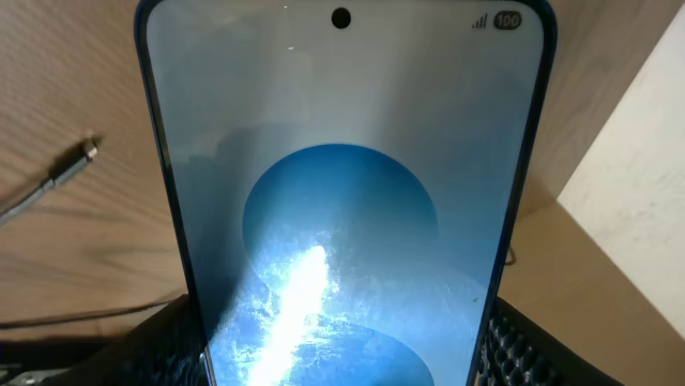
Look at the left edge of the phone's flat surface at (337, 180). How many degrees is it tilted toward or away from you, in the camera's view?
4° away

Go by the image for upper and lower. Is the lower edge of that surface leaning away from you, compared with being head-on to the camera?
yes

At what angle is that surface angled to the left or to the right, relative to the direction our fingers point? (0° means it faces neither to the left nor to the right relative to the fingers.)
2° left

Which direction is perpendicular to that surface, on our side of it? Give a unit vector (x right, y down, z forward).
[-0.05, 0.39, -0.92]

